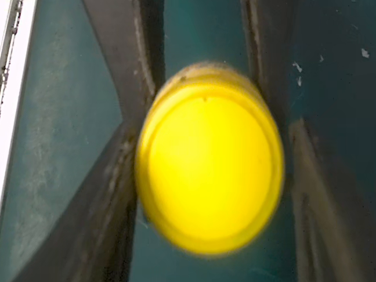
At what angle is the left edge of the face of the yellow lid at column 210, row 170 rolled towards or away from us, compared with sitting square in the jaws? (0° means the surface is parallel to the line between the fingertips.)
away by 1 degree
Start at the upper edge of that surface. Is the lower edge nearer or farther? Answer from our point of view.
farther
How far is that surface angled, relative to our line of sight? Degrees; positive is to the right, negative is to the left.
-1
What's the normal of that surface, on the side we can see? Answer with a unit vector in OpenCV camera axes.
[-0.07, 0.27, -0.96]
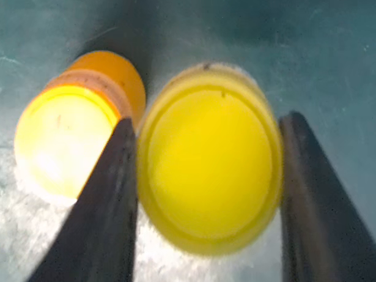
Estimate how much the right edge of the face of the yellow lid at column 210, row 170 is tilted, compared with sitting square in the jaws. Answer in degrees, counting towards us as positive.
3
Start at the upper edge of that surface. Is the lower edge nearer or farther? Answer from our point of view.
farther
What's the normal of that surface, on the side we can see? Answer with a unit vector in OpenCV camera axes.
[-0.09, 0.37, -0.92]
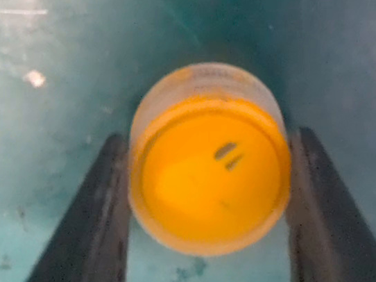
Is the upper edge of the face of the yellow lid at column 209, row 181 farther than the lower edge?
nope
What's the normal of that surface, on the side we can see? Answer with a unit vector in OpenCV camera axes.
[-0.01, 0.57, -0.82]
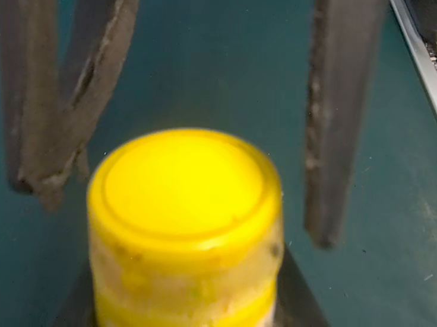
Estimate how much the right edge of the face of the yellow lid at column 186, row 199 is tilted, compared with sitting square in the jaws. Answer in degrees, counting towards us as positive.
5
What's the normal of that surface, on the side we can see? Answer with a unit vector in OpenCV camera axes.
[-0.04, -0.69, -0.73]
